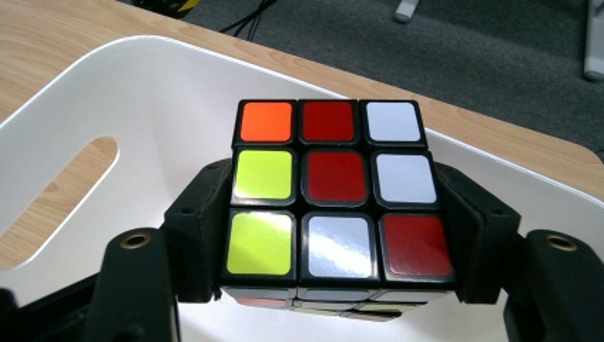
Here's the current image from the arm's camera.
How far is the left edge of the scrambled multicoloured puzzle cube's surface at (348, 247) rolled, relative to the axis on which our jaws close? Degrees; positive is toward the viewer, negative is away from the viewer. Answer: -1
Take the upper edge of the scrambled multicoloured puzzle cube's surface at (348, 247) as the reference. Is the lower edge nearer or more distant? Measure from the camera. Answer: Nearer.
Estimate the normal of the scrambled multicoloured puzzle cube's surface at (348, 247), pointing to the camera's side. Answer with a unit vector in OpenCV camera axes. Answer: x=-0.01, y=-0.48, z=-0.87
